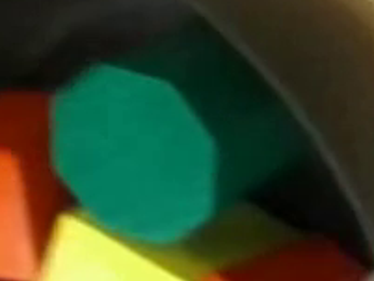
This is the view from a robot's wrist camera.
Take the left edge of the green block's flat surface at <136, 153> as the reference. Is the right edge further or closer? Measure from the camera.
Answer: Closer
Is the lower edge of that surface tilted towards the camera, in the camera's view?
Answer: No
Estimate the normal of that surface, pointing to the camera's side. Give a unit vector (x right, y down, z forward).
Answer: [-0.55, 0.35, -0.76]
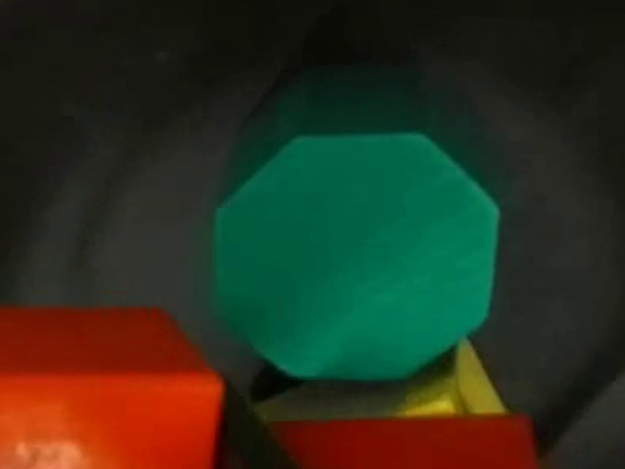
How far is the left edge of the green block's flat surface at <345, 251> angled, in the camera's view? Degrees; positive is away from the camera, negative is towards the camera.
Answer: 0
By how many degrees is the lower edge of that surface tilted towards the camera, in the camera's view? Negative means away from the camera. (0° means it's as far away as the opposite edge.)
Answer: -25
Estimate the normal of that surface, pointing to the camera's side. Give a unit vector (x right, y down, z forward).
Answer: [-0.02, 0.40, -0.91]
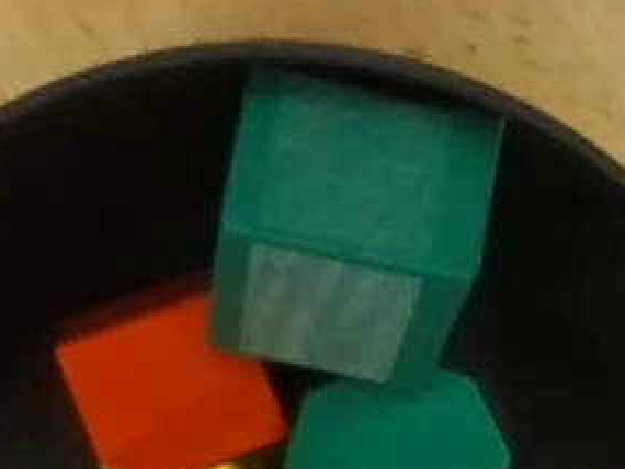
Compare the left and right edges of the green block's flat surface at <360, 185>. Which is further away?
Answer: Right
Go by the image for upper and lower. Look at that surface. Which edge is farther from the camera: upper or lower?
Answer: Upper
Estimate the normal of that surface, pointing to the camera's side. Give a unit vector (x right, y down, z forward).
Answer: [0.11, -0.16, -0.98]
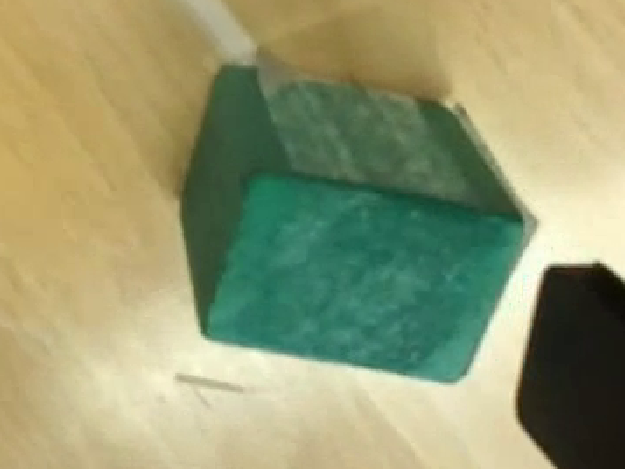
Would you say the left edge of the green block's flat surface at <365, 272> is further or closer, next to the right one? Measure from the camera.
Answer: Closer
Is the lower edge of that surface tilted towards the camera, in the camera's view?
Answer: No
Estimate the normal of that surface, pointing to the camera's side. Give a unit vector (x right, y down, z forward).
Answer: [0.14, 0.49, -0.86]
